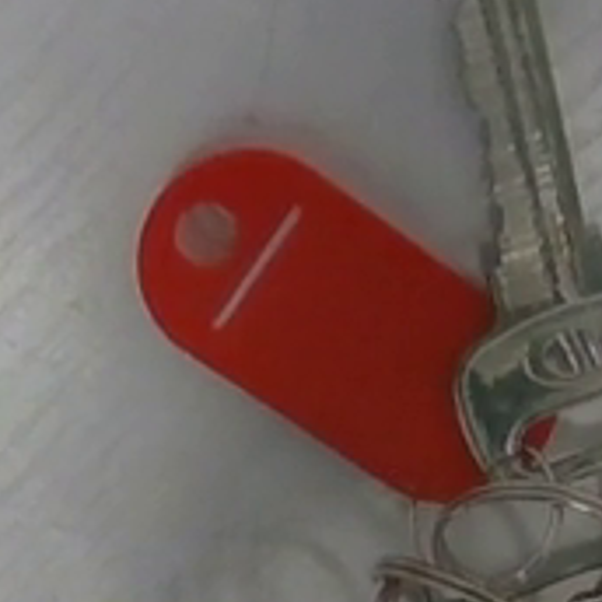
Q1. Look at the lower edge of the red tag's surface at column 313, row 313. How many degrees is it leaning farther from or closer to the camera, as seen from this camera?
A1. farther by 22 deg

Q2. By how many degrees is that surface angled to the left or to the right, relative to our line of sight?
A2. right by 2 deg

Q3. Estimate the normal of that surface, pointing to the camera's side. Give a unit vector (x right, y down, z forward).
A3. (0.02, 0.36, -0.93)

